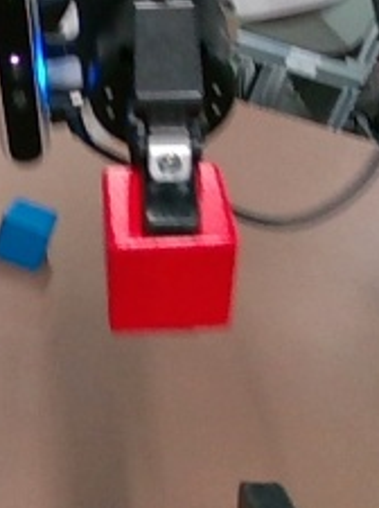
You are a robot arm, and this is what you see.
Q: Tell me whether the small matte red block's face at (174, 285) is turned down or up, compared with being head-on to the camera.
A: Down
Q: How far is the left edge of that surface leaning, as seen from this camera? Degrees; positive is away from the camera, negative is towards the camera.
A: -8
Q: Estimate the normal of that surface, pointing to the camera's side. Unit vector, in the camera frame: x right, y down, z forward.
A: x=0.12, y=0.61, z=-0.78
